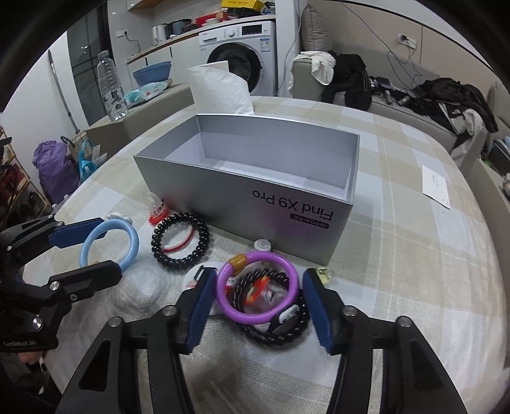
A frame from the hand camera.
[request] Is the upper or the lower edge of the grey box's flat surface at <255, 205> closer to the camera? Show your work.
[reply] Normal (right, down, forward): [-0.42, 0.66, -0.63]
Result: Upper.
